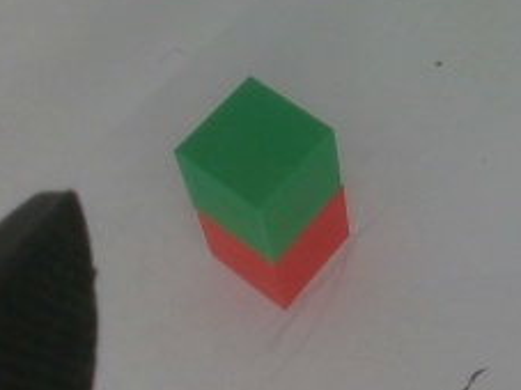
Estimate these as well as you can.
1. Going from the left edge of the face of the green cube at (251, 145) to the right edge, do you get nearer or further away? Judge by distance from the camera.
Nearer.
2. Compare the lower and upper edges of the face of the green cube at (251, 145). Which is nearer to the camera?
The lower edge.
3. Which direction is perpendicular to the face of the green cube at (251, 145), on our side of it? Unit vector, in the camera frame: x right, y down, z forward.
[-0.16, -0.46, -0.88]
